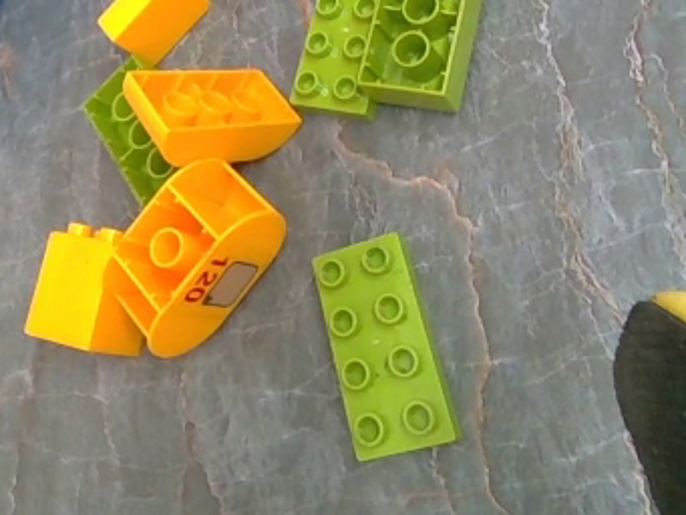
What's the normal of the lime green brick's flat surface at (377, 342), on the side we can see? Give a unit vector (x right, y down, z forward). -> x=-0.36, y=-0.15, z=-0.92
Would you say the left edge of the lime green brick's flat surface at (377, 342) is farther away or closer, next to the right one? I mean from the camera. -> farther away
